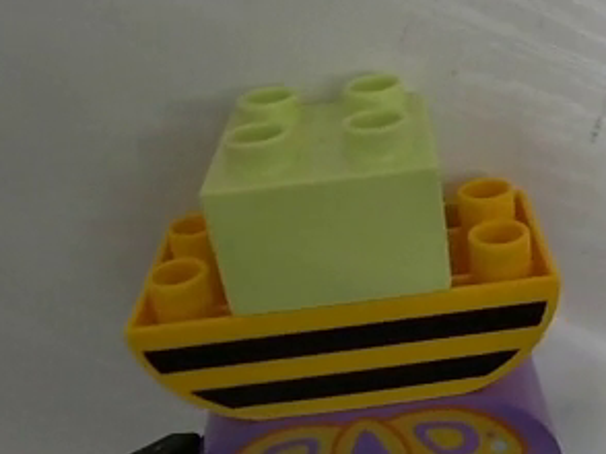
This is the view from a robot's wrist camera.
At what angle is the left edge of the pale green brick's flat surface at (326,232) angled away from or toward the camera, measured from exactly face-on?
away from the camera by 2°
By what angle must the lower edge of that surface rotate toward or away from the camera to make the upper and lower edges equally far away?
turn it toward the camera by 23°
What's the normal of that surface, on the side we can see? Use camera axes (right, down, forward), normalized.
[-0.06, 0.39, -0.92]
